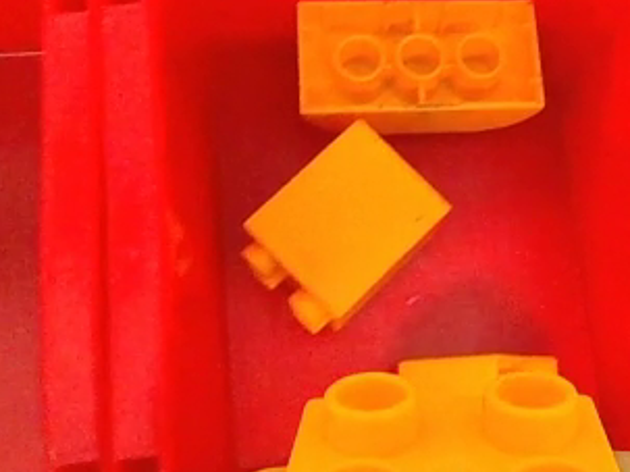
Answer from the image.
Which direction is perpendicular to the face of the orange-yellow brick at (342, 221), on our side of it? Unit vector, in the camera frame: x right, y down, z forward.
(0.01, -0.14, -0.99)
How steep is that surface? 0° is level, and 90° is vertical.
4 degrees
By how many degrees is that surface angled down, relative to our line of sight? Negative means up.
-9
